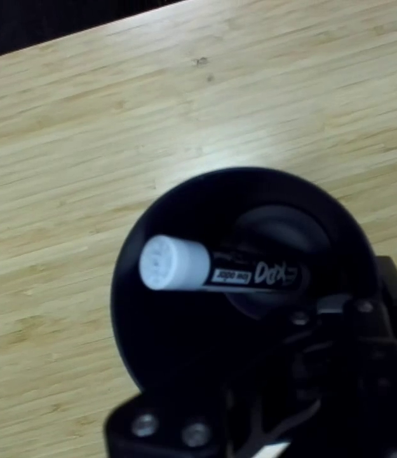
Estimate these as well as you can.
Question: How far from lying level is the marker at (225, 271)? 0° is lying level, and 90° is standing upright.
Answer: 57 deg

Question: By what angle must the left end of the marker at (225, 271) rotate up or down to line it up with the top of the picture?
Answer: turn it down by 5 deg

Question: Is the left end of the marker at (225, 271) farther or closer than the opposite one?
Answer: closer

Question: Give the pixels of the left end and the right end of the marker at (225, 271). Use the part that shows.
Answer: (139, 264) and (308, 277)

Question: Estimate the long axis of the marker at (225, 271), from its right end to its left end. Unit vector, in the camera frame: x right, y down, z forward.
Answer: [-0.66, -0.13, -0.74]

